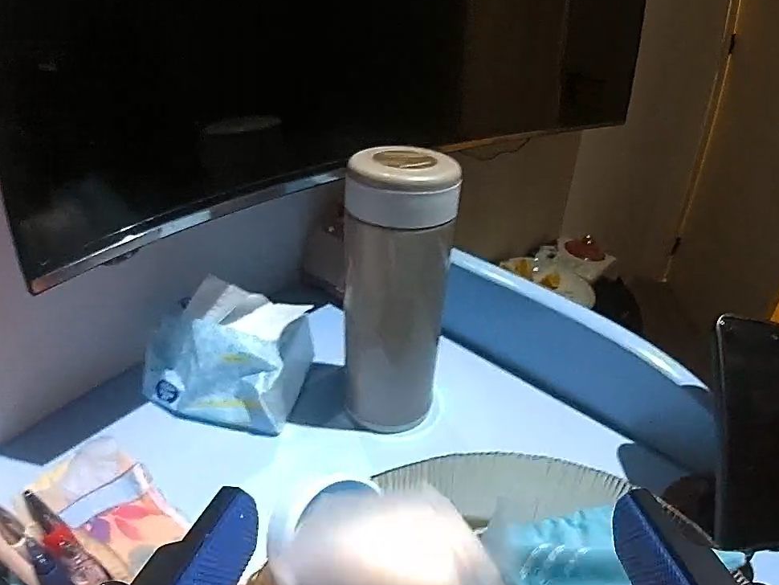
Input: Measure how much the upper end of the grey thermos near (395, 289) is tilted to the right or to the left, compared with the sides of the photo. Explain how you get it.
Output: Ends: upper (406, 146); lower (386, 433)
Result: 4 degrees to the right.
